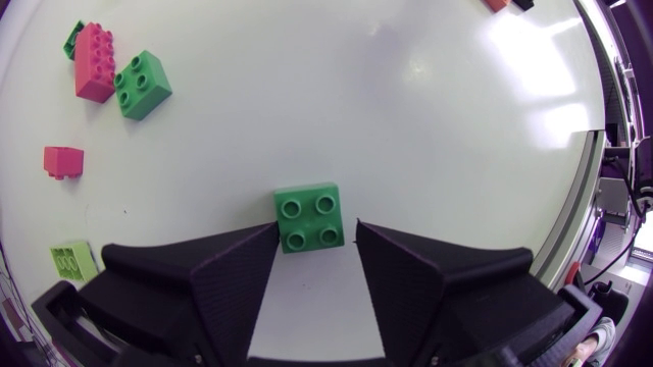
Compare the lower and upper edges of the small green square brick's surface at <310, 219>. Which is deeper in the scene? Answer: the lower edge
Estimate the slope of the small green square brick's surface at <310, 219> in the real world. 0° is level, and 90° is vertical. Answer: 2°
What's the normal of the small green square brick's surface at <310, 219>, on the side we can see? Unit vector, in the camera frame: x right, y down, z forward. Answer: (0.08, 0.08, -0.99)
